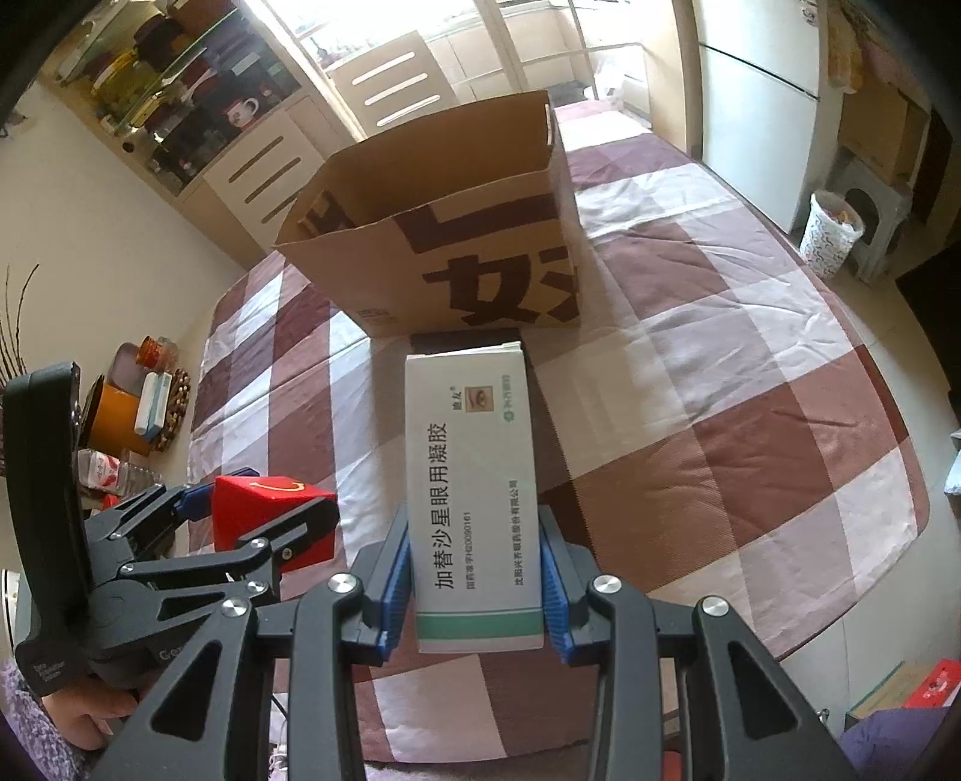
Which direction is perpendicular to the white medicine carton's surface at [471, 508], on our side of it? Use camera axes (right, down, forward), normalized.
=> x=-0.04, y=-0.29, z=-0.96
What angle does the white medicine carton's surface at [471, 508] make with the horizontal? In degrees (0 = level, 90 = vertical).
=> 18 degrees
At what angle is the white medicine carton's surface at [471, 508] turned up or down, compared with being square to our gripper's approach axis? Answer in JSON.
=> {"direction": "up", "degrees": 28}
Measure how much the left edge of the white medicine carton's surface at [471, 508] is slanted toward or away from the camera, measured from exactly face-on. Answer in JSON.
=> {"direction": "away", "degrees": 4}
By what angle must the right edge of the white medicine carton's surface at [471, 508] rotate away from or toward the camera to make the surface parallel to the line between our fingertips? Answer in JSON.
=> {"turn": "away", "degrees": 4}
